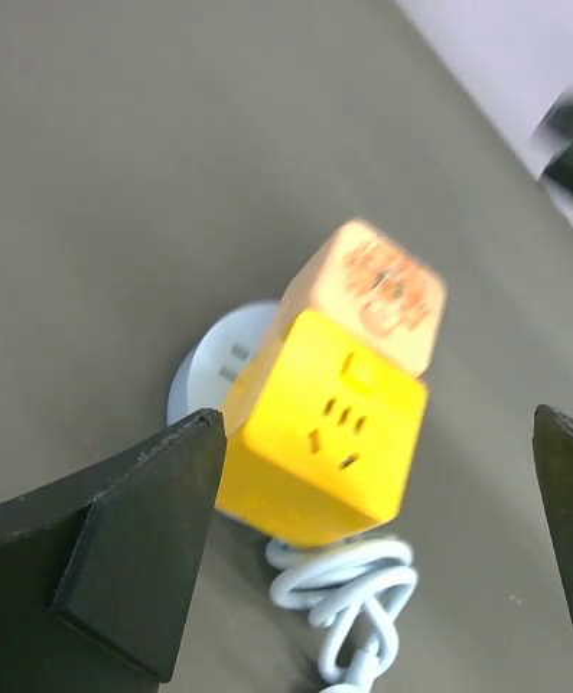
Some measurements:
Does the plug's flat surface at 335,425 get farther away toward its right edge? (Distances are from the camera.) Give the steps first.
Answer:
Normal (right, down, forward): [0.42, -0.37, -0.83]
Result: Yes.
